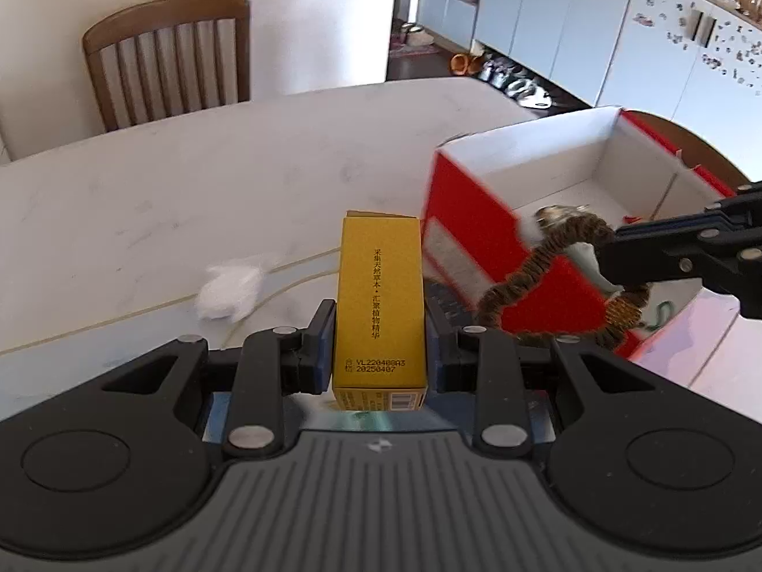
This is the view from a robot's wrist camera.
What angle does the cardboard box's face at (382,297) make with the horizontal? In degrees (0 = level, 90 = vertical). 12°
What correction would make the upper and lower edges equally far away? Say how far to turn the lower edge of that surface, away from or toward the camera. Turn it away from the camera by 25°
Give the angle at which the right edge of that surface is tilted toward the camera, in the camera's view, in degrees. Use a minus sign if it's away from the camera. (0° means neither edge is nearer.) -2
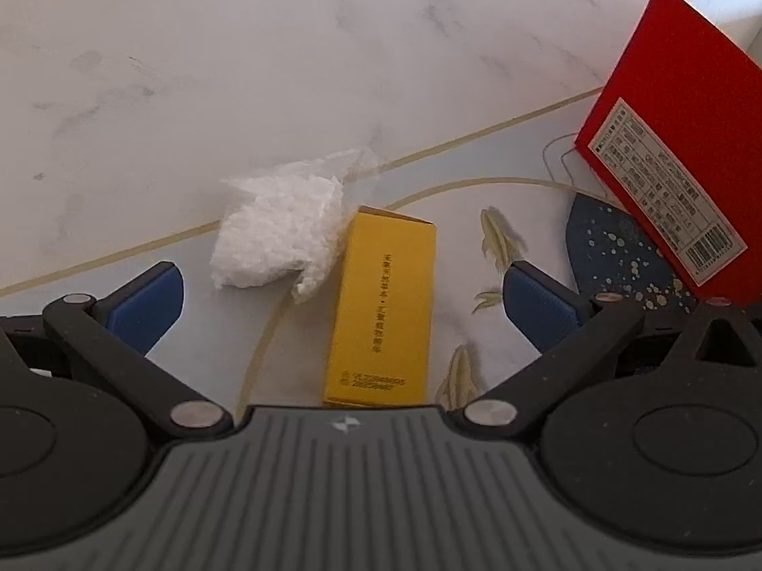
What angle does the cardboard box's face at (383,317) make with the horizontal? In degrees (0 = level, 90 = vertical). 1°
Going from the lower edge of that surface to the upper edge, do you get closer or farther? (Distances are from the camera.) Farther
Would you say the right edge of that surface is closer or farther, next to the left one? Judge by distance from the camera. Farther
